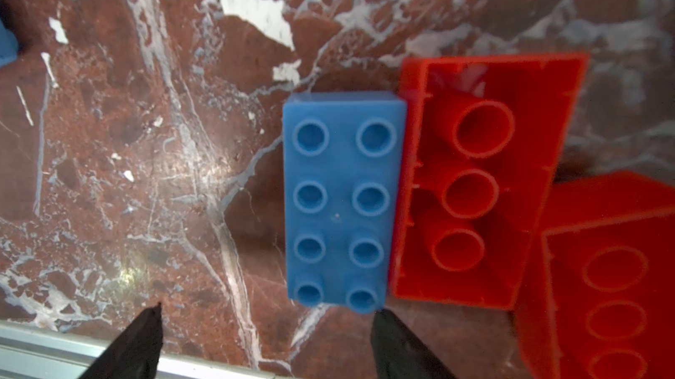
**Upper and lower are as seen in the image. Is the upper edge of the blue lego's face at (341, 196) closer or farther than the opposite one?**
Closer

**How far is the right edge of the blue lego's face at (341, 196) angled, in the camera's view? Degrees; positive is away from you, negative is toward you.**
4

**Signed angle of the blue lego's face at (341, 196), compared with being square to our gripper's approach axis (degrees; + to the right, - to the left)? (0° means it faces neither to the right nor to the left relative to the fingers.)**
-11

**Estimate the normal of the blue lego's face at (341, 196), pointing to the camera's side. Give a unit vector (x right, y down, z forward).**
[0.06, 0.44, -0.90]

